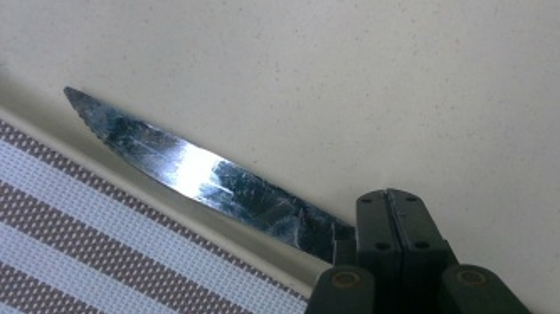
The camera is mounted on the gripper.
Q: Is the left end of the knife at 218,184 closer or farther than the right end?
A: farther
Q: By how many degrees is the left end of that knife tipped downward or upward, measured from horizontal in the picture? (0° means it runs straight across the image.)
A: 27 degrees up
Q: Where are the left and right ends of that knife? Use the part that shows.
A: 56,101 and 344,247
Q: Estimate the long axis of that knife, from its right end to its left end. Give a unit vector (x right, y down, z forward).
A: x=-0.88, y=-0.46, z=0.15
